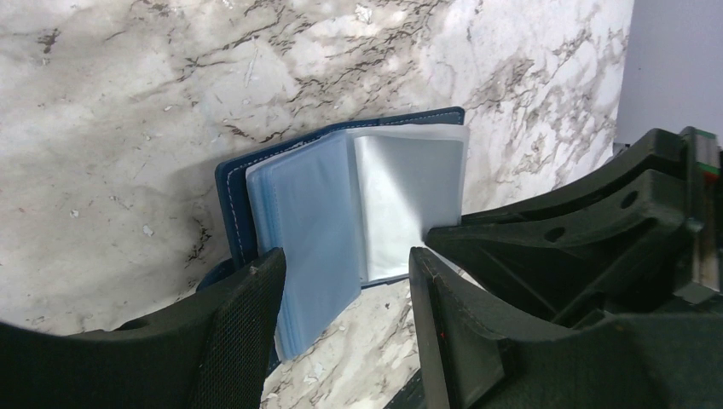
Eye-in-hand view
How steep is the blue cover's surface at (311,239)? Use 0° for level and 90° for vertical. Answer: 13 deg
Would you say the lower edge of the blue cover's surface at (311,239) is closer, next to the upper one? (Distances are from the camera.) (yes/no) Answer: no
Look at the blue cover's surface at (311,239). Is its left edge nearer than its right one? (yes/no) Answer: yes
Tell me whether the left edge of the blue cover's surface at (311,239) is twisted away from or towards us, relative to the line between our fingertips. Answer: towards us
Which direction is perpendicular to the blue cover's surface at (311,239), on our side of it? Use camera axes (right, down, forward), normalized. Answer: x=0.83, y=0.15, z=-0.54
